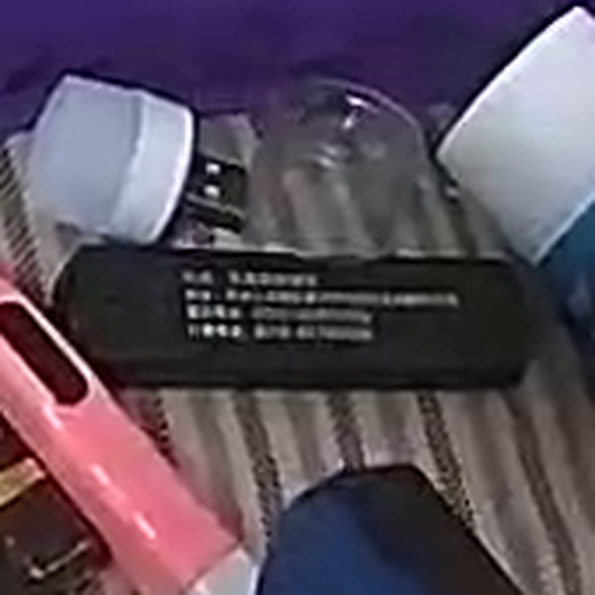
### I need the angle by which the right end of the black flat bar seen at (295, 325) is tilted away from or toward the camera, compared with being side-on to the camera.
22° away.

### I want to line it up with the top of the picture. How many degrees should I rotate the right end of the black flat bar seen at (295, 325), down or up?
Turn it 3° up.

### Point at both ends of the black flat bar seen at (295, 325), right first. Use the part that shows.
(544, 337) and (44, 308)

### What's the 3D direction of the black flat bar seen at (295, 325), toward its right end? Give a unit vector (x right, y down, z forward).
[0.92, 0.07, 0.37]

